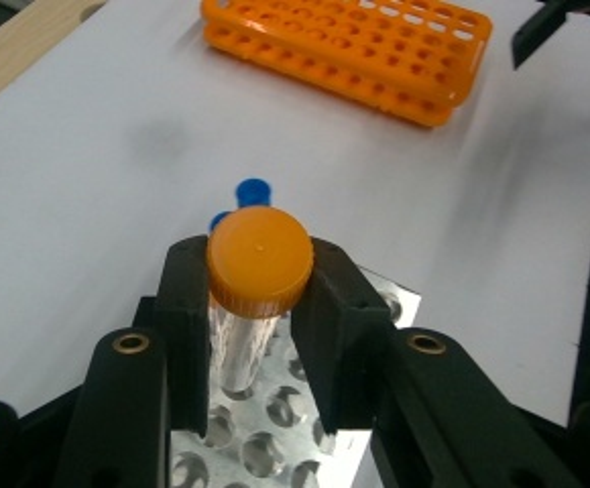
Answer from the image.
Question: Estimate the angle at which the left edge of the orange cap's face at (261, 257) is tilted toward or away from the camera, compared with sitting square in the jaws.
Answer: 1 degree toward

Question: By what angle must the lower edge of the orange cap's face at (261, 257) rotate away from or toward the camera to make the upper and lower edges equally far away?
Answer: turn it 34 degrees away from the camera

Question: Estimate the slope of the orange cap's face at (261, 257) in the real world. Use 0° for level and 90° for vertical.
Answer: 6 degrees

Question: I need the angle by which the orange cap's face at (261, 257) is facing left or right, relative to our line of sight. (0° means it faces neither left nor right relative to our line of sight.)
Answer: 8 degrees right

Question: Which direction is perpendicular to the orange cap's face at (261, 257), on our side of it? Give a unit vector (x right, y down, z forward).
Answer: [0.17, -0.57, -0.80]

